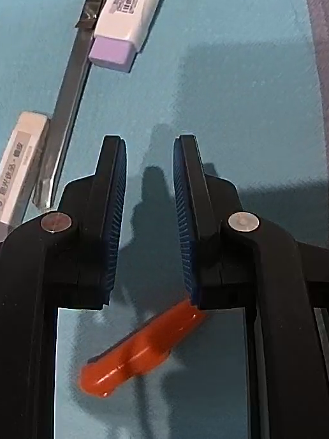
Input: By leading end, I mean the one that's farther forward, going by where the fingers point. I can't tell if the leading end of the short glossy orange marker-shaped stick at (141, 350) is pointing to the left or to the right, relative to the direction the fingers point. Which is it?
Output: Right
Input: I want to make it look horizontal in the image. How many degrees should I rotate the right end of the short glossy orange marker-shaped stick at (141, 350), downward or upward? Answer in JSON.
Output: {"turn": "down", "degrees": 35}
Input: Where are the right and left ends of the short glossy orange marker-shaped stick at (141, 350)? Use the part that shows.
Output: (198, 306) and (80, 389)
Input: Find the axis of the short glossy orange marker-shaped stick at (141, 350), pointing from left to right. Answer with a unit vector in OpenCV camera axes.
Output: [0.75, -0.66, 0.01]
